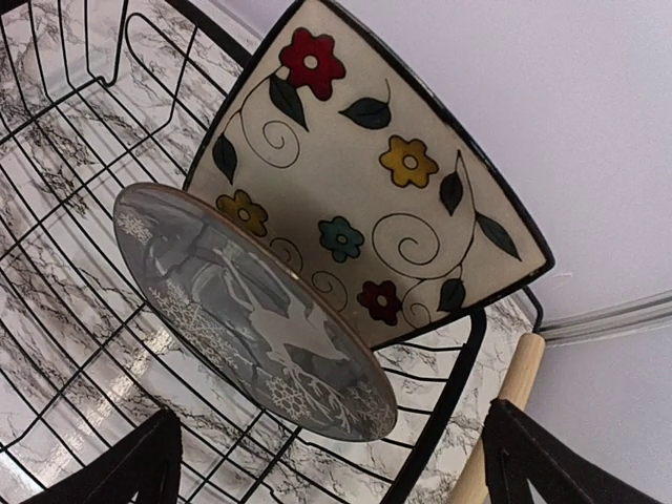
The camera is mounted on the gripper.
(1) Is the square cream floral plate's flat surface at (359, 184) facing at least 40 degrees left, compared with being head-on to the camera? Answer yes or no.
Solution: No.
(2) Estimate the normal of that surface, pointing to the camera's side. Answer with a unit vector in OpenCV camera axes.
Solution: x=-0.43, y=0.57, z=-0.70
